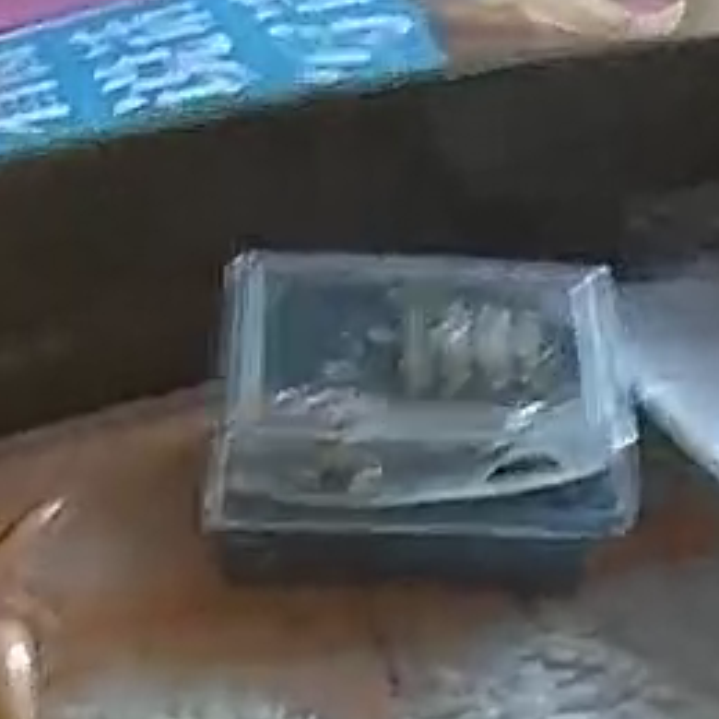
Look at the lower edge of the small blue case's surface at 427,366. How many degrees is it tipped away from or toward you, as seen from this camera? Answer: 36° toward
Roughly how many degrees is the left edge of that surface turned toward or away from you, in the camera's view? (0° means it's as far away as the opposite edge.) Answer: 9° toward
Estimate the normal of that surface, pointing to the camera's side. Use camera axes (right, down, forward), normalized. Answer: (0.09, -0.59, -0.80)
